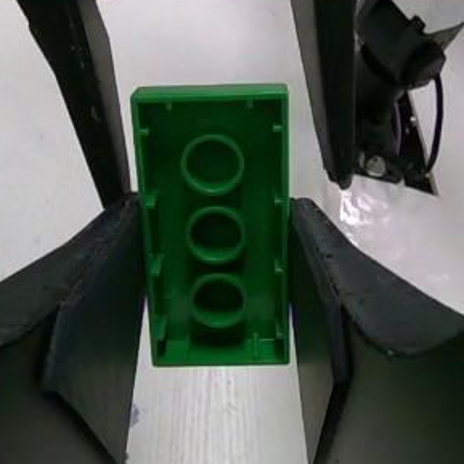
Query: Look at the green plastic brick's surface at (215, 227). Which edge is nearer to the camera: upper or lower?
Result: Upper
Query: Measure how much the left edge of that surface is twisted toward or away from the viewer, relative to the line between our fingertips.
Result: 0 degrees
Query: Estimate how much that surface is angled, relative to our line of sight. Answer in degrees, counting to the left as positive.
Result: 2
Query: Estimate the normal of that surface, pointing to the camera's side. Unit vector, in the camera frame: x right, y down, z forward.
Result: (-0.01, 0.36, -0.93)
